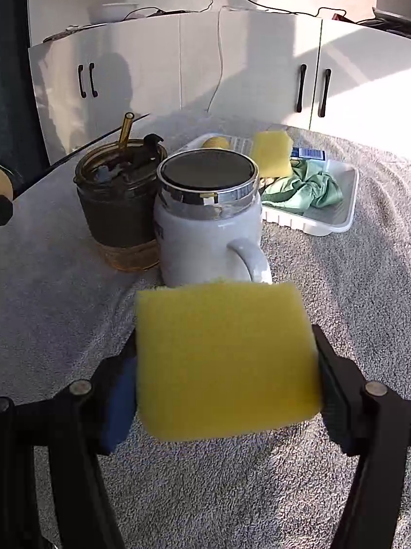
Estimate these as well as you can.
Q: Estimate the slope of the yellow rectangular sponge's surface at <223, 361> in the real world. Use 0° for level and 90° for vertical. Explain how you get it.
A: Normal (right, down, forward): [-0.01, -0.59, -0.81]
Up: [-0.03, -0.69, -0.73]
Result: 8°.
